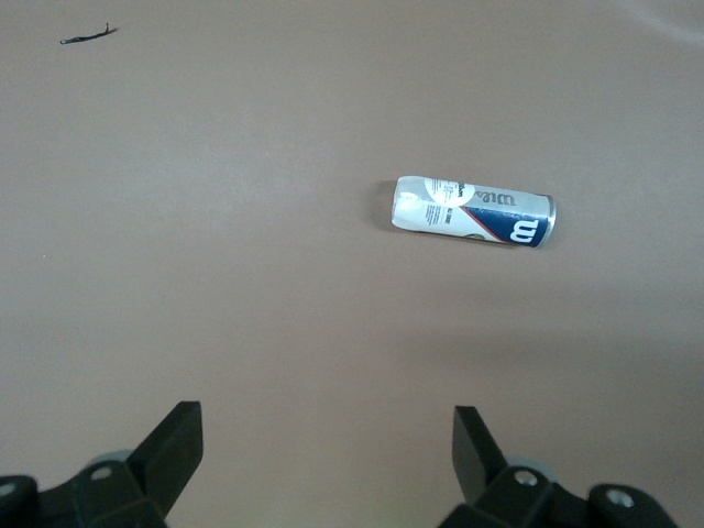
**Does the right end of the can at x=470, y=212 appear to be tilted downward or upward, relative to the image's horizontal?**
down

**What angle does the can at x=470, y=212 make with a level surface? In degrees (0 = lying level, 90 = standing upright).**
0 degrees

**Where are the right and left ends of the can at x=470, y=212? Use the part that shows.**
x=554, y=226 and x=393, y=199

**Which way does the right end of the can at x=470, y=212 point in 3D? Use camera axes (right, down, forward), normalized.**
(0.99, 0.16, -0.02)

